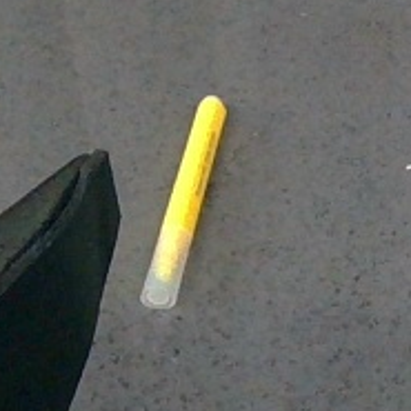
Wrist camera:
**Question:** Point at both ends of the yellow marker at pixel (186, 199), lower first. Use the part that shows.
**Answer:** (155, 307) and (215, 97)

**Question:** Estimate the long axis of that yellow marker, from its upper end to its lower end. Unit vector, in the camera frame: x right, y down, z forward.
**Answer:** [-0.18, 0.73, -0.66]

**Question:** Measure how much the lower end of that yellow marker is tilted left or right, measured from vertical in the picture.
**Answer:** left by 16°

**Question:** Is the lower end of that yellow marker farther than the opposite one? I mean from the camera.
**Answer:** no

